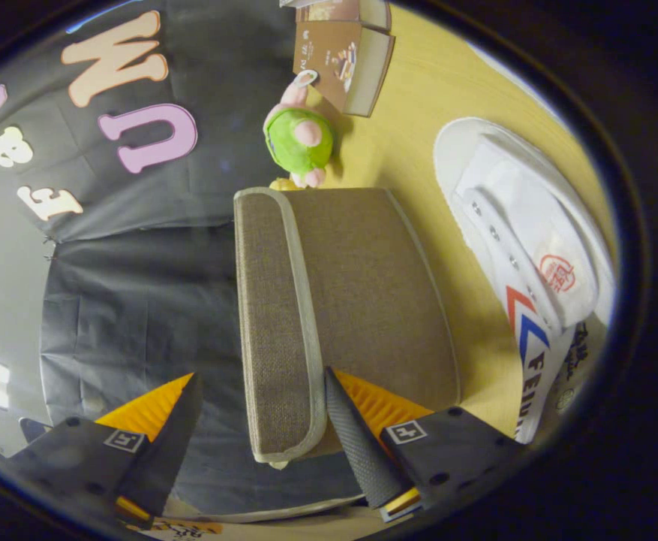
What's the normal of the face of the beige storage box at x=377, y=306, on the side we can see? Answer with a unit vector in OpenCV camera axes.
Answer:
[0.35, -0.46, -0.82]
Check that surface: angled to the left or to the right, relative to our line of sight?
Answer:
right
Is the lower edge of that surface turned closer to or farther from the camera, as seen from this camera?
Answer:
closer
